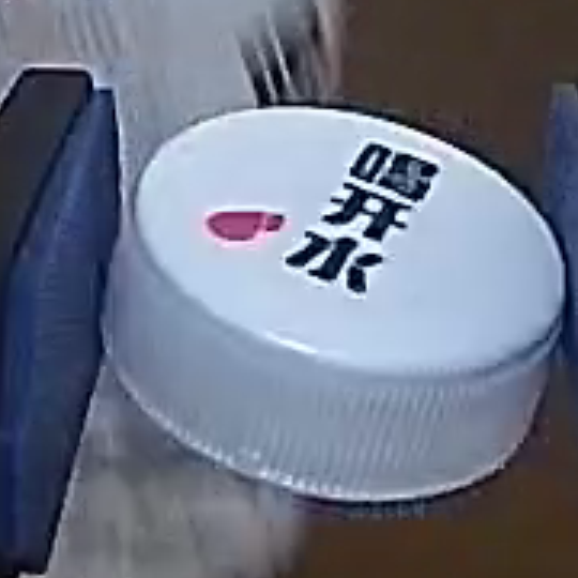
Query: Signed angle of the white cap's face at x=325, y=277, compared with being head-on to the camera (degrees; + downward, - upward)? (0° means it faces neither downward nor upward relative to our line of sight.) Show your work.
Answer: Normal (right, down, forward): (0.04, -0.69, -0.72)
Result: -44
